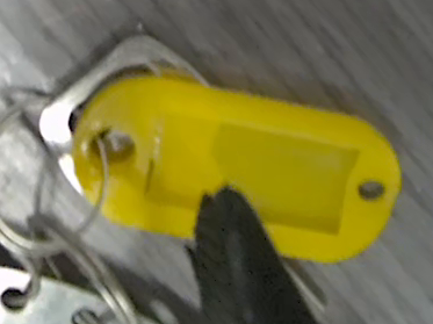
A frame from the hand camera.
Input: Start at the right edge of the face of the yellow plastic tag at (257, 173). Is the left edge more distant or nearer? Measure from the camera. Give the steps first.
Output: Normal (right, down, forward): [0.12, 0.55, -0.83]
Result: Nearer.
